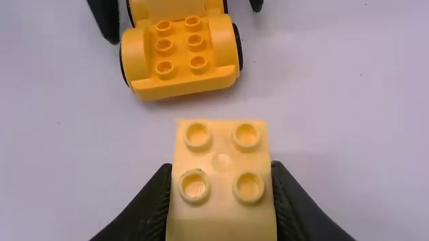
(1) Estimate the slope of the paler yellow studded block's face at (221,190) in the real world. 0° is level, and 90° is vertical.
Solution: 7°
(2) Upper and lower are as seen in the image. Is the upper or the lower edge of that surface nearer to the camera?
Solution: the lower edge
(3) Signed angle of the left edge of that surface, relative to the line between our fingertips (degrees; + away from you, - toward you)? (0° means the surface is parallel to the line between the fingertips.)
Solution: -1
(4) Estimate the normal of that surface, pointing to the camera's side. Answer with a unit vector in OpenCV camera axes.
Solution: x=-0.01, y=-0.46, z=-0.89
